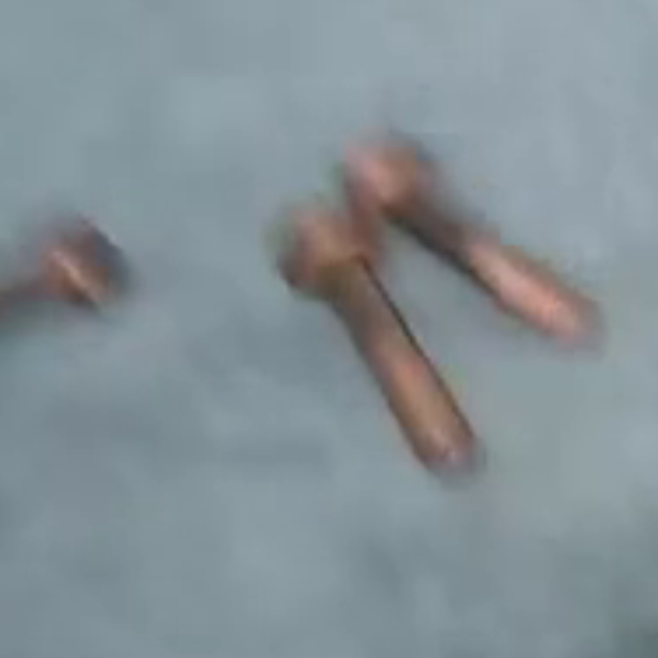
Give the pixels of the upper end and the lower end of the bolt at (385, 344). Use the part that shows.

(303, 213) and (464, 470)

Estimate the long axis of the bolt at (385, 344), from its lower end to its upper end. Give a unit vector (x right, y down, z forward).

(-0.29, -0.54, 0.79)

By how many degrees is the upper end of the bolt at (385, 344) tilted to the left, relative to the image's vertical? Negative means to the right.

32

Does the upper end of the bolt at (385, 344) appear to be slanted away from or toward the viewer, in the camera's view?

Away

